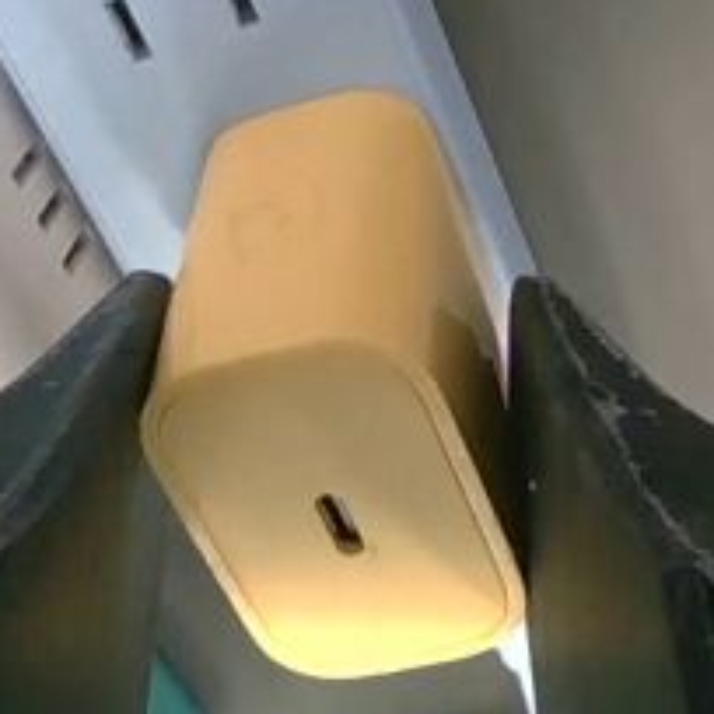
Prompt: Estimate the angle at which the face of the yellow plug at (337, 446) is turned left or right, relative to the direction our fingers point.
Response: 4° left.

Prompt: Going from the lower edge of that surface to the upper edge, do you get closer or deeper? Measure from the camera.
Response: Closer.

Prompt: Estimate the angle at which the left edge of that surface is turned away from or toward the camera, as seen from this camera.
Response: 6° away.

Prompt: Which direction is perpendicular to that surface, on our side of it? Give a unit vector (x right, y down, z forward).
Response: x=-0.08, y=0.59, z=-0.80

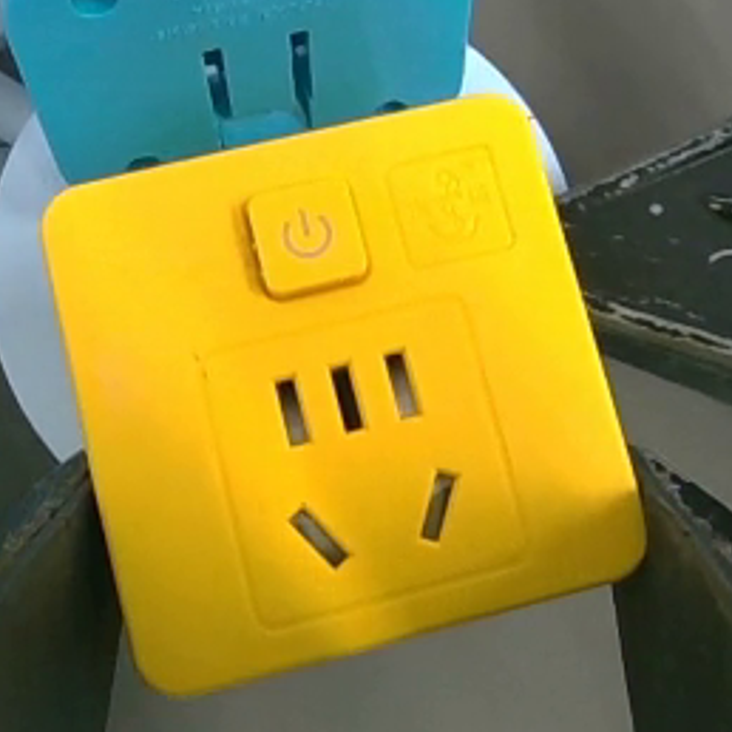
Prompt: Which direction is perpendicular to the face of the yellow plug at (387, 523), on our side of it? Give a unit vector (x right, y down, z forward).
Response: x=0.06, y=-0.15, z=-0.99

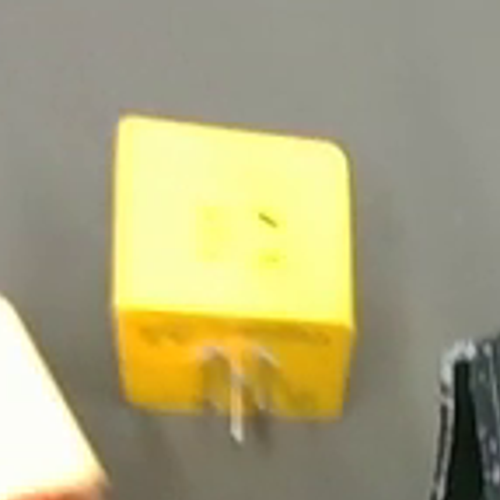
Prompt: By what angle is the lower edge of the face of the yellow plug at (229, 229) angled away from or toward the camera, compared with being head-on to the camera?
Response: 30° toward.

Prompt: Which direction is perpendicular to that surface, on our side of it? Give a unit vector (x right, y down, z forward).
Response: x=0.03, y=-0.49, z=-0.87

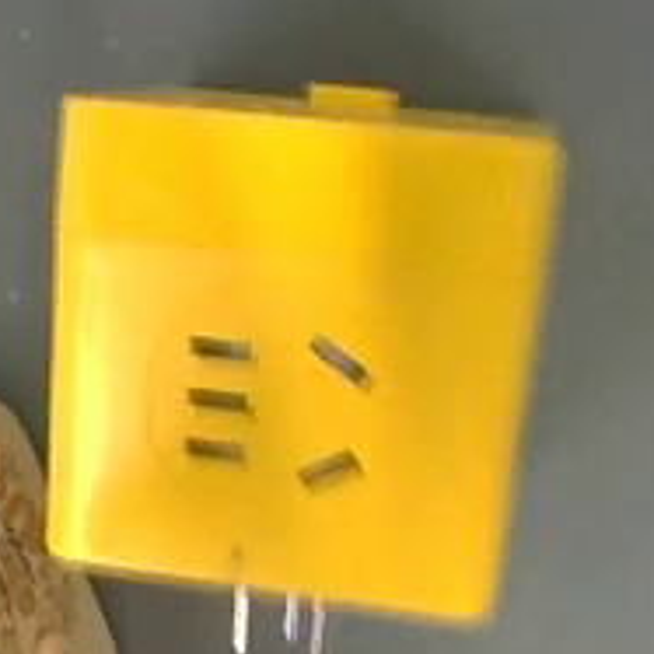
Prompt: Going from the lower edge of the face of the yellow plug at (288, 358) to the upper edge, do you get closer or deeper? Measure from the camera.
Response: Closer.

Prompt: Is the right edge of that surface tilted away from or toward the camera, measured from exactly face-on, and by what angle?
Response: 11° toward.

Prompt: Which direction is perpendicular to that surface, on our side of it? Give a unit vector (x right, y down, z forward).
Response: x=-0.16, y=0.15, z=-0.98

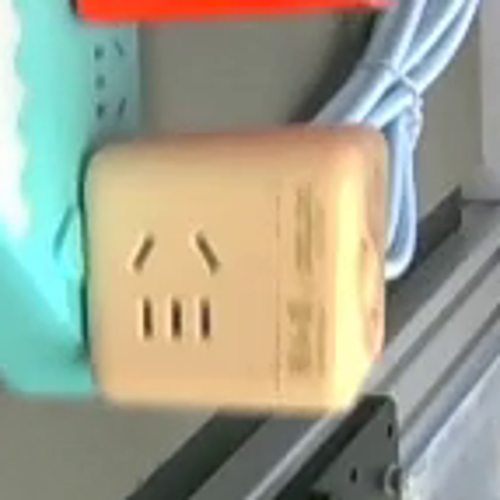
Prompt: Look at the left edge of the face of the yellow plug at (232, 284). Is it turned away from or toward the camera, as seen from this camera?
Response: Away.

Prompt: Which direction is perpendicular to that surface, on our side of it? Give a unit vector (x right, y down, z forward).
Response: x=-0.18, y=0.15, z=-0.97

